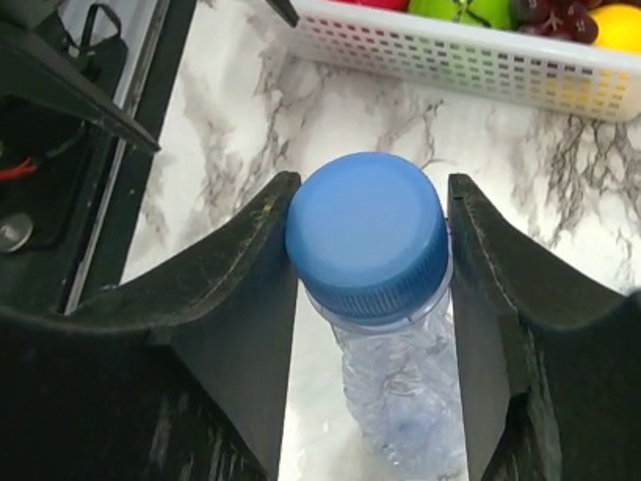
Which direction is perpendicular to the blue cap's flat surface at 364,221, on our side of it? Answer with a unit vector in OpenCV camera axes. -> x=-0.19, y=-0.48, z=-0.85
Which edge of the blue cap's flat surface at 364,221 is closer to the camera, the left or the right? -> Right
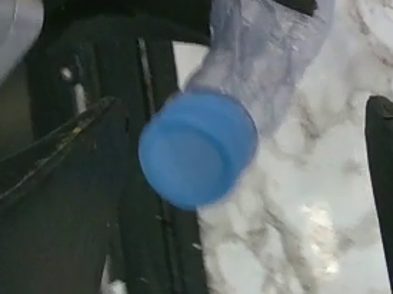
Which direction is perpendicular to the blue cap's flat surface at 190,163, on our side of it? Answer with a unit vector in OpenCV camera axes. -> x=-0.30, y=0.36, z=-0.88
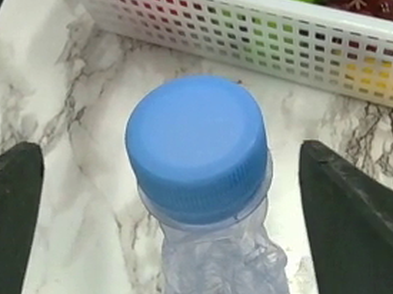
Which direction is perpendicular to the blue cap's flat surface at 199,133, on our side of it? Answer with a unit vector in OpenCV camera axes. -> x=-0.14, y=-0.47, z=-0.87
